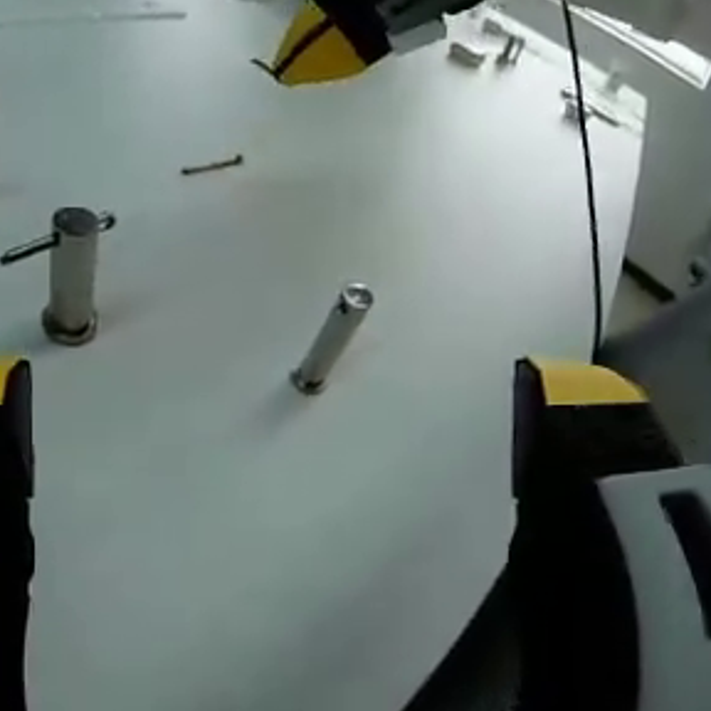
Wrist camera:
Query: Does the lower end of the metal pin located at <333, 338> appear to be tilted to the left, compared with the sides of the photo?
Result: Yes
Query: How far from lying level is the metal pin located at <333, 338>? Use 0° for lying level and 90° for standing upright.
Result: 89 deg
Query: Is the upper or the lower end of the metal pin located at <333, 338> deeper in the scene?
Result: The lower end
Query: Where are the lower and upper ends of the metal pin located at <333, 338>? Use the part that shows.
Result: <301, 391> and <363, 284>
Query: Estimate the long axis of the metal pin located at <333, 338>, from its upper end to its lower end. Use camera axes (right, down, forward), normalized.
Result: [-0.38, 0.60, 0.70]
